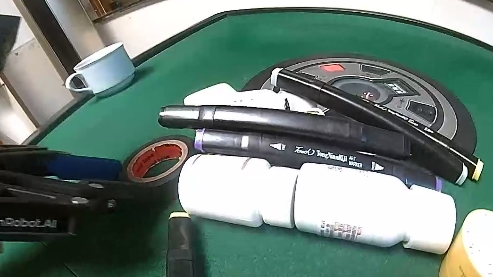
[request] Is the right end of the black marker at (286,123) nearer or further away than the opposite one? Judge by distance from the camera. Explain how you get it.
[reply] Ends: right (410,149); left (159,115)
Axis, left to right (right, down, forward): x=0.96, y=0.09, z=-0.26
Result: nearer
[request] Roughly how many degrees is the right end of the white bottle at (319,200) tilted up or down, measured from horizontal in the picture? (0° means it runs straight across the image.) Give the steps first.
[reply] Ends: right (454,229); left (179,182)
Result: down by 10 degrees
